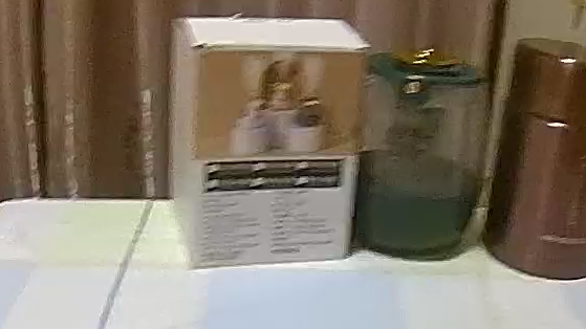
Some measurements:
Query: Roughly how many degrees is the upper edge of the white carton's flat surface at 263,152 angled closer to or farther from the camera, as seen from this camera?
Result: 19 degrees closer
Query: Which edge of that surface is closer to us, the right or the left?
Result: left
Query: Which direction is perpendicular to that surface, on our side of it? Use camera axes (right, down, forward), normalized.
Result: (0.24, 0.33, -0.91)
